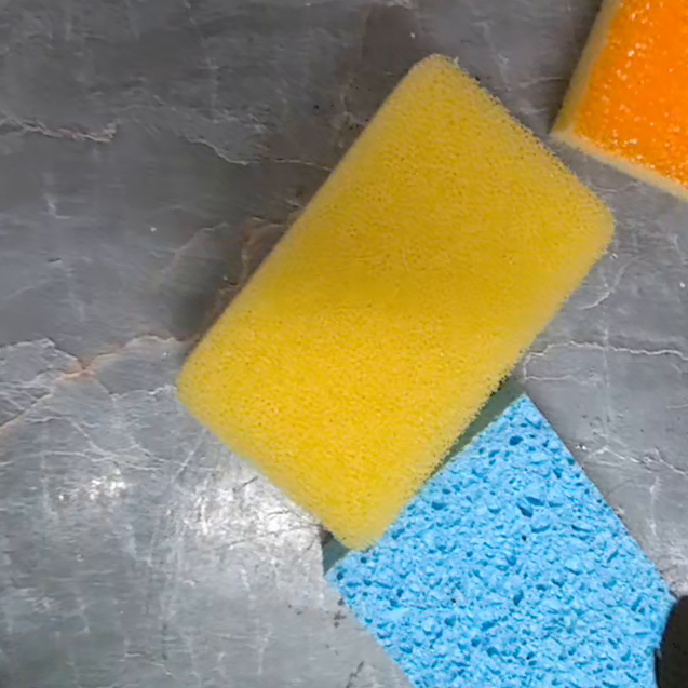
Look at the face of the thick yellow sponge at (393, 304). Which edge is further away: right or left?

The right edge.

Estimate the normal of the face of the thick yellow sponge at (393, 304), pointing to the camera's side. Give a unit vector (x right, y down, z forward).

[0.10, 0.18, -0.98]

